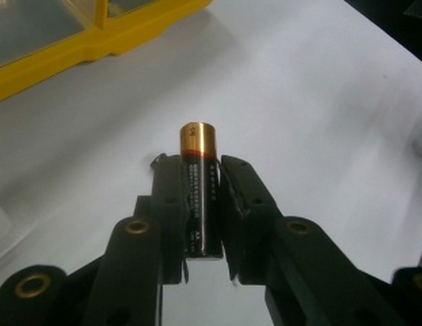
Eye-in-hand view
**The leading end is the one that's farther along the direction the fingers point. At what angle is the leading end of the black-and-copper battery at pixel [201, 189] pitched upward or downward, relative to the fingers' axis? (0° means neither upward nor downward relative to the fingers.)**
59° up

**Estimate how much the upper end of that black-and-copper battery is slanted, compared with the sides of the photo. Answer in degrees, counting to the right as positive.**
-3

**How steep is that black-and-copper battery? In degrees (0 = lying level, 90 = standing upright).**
11°

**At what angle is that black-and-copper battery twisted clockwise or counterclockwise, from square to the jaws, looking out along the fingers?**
2° CCW

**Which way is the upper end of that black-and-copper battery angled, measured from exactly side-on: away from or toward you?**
Away

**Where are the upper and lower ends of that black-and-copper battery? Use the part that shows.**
[197, 122] and [204, 259]

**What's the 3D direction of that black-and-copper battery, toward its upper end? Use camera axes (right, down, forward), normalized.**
x=-0.06, y=-0.97, z=0.23

